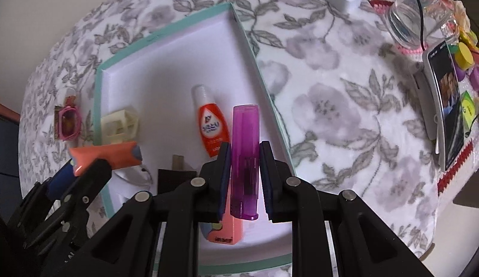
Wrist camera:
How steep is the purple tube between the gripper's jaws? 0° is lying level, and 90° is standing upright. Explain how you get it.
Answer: Ends: upper (247, 104); lower (242, 220)
Axis, lower to upper (right, down, forward): [0.05, -1.00, 0.07]
Up: [-0.18, -0.10, -0.98]
Result: 1 degree
